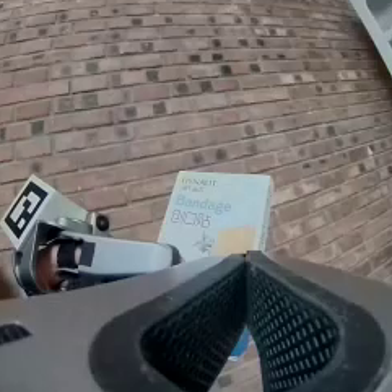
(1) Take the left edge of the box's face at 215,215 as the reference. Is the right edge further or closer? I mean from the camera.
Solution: Closer.
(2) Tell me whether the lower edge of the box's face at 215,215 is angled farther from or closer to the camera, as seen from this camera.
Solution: Closer to the camera.
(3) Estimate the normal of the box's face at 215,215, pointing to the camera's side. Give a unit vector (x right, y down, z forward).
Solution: [-0.47, -0.34, -0.81]
